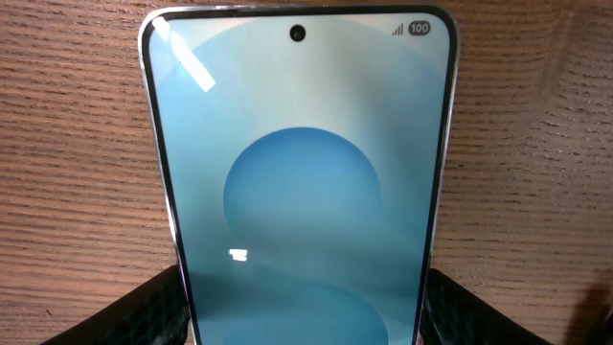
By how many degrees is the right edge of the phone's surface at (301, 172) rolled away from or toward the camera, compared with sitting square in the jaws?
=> 1 degree away from the camera
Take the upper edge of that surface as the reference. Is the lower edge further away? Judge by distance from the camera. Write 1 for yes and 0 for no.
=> 1
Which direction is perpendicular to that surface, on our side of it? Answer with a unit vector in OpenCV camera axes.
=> (0.01, 0.30, -0.95)
